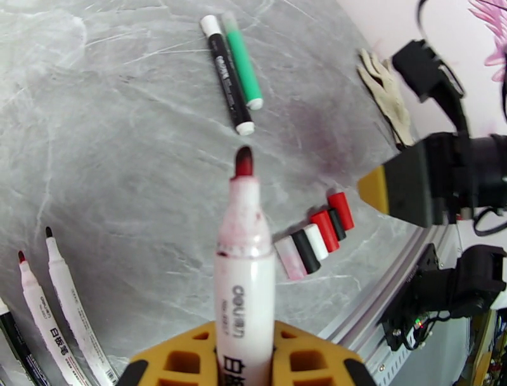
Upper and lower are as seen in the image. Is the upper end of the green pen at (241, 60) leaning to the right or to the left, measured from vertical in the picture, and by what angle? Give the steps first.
Ends: upper (225, 12); lower (257, 109)
Result: To the left by 18 degrees.
